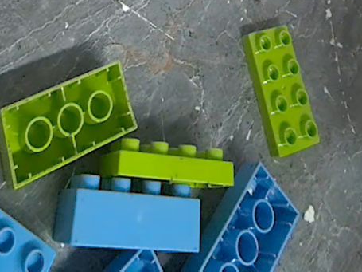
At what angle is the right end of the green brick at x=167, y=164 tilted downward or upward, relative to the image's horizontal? Downward by 9 deg.
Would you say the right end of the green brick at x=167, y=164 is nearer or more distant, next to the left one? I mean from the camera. More distant.
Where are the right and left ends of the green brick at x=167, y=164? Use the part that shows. x=234, y=175 and x=101, y=154
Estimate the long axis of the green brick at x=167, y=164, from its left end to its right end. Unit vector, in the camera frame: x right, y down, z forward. x=0.91, y=0.12, z=0.39
